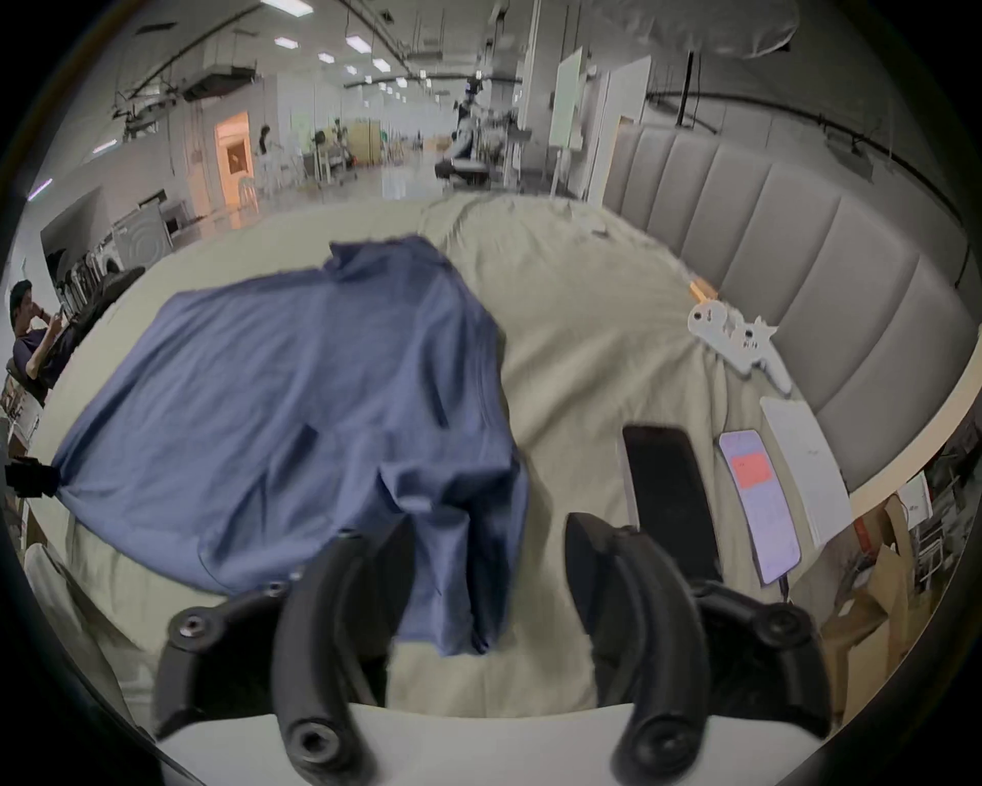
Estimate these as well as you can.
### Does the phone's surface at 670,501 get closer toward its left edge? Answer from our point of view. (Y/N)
Y

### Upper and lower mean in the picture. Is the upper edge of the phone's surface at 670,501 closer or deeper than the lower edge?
Deeper

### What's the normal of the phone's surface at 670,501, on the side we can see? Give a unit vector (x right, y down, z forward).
[0.08, -0.64, -0.76]

